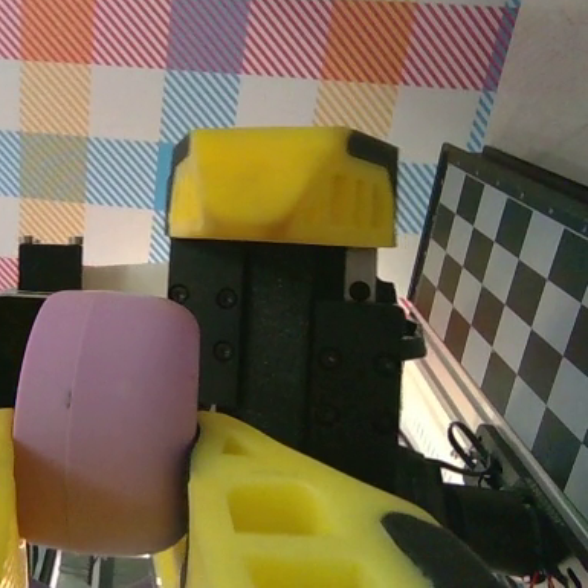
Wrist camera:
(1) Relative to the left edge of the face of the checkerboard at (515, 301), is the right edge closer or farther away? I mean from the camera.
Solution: Closer.
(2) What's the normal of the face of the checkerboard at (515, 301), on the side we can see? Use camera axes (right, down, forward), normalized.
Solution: (-0.98, -0.08, -0.20)
